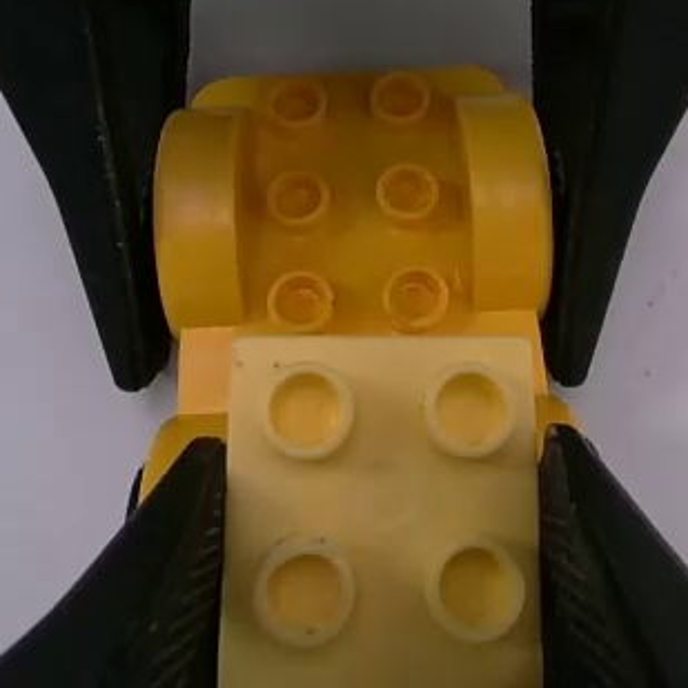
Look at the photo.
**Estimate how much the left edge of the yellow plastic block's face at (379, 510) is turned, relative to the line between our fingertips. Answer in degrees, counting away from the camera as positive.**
-3

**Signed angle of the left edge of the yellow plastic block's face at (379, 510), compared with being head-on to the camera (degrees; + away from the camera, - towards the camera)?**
-2

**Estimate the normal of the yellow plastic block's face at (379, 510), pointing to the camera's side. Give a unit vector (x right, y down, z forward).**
x=0.00, y=-0.18, z=-0.98

